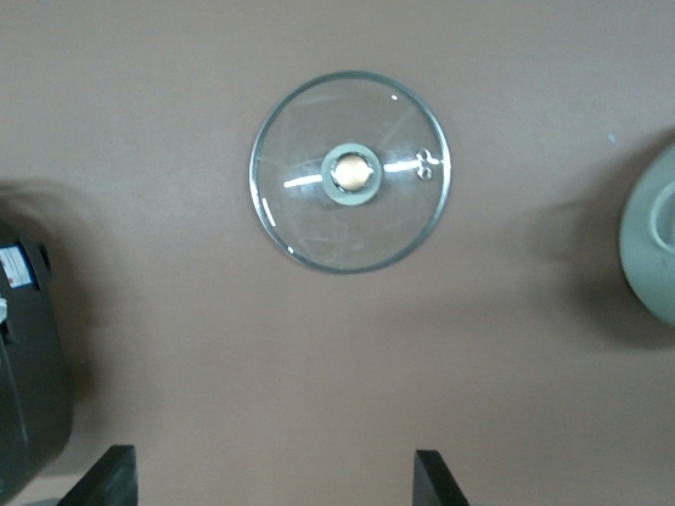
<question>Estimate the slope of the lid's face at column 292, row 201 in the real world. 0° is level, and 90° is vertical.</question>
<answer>0 degrees</answer>
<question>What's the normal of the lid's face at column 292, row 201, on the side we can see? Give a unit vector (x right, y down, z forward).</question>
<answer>(0.02, 0.10, -0.99)</answer>
